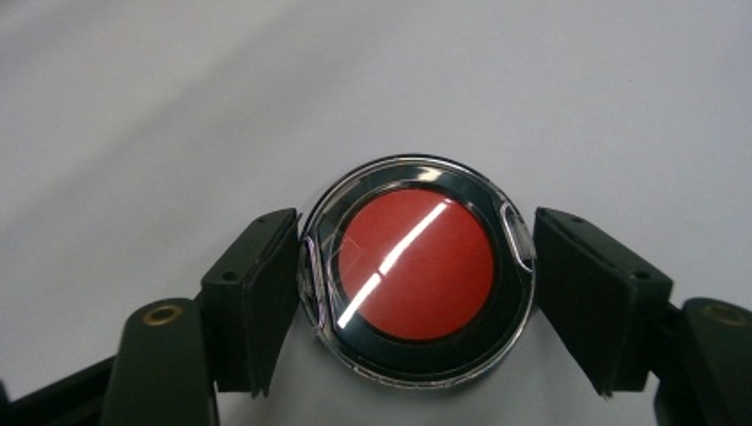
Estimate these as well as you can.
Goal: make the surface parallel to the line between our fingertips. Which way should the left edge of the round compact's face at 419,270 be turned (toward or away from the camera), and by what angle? Turn it 2 deg away from the camera
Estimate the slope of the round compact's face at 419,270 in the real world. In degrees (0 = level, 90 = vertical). 3 deg
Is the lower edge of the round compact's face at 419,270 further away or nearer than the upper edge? Nearer
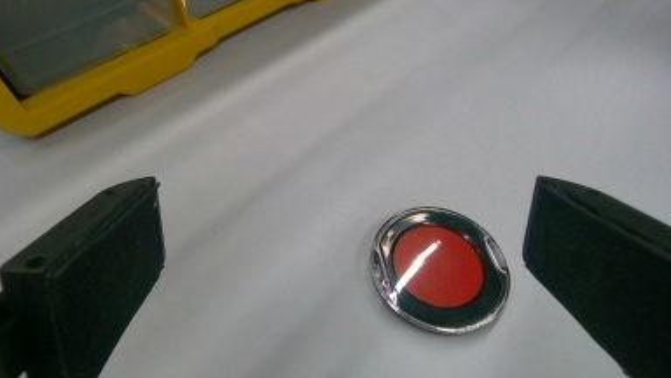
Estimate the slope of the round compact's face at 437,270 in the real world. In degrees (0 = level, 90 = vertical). 0 deg
